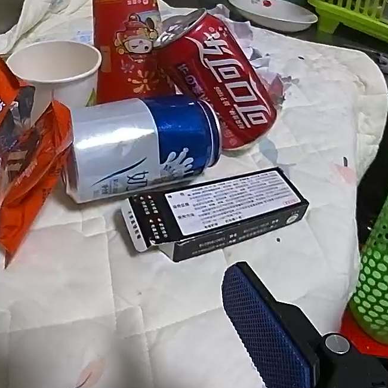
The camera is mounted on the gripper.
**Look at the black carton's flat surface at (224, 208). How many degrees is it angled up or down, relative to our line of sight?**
up by 42°

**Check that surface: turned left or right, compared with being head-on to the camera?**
right

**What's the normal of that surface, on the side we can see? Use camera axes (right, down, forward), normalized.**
x=0.15, y=-0.68, z=-0.71

